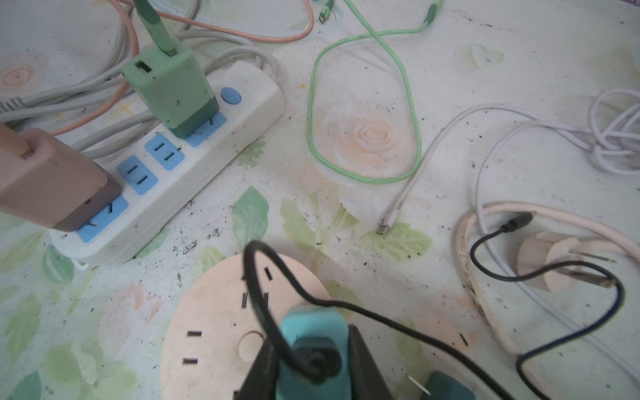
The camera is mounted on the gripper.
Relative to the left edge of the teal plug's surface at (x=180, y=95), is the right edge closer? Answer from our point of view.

No.

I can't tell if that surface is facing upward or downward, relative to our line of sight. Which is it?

Down.

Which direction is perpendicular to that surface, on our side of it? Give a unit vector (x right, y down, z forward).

(0.77, 0.56, -0.29)

